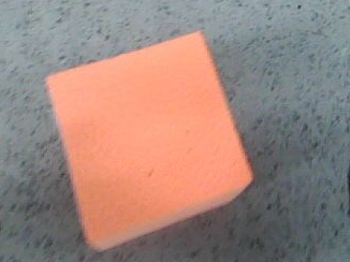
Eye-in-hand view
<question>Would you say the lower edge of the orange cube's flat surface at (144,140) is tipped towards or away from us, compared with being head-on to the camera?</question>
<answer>towards</answer>
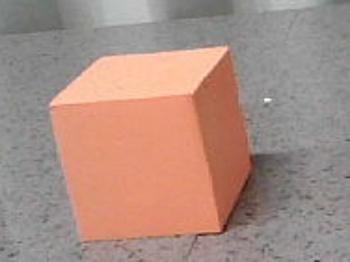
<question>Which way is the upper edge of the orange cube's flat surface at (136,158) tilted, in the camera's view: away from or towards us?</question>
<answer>towards</answer>
